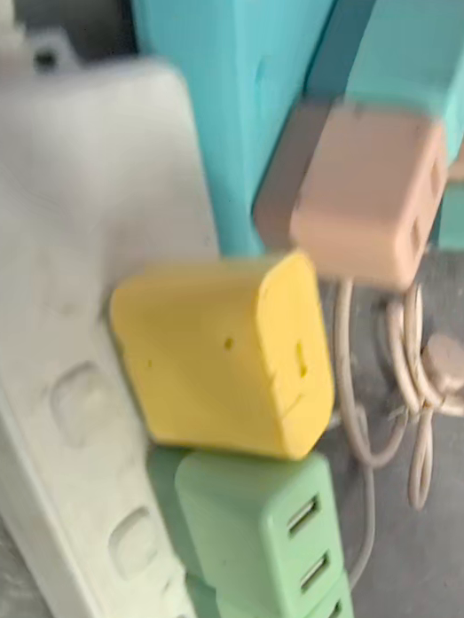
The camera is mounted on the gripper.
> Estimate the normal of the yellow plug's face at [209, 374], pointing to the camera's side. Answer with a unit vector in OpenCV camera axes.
(-0.50, 0.44, -0.75)
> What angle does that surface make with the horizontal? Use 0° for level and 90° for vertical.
83°
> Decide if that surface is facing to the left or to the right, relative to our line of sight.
Left
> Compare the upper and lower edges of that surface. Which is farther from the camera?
Lower
